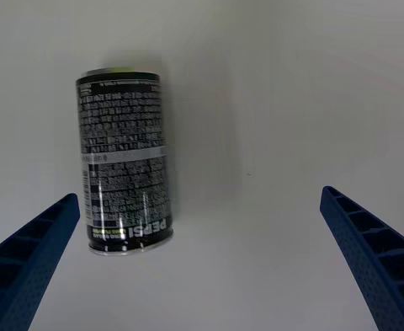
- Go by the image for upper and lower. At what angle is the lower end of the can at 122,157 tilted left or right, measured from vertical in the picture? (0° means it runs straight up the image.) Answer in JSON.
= {"direction": "right", "degrees": 6}
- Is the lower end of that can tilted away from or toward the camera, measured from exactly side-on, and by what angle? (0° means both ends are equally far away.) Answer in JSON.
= {"direction": "away", "degrees": 3}
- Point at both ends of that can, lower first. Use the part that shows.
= 132,252 and 114,68
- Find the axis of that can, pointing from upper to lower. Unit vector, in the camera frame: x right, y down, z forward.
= x=0.11, y=0.99, z=0.10
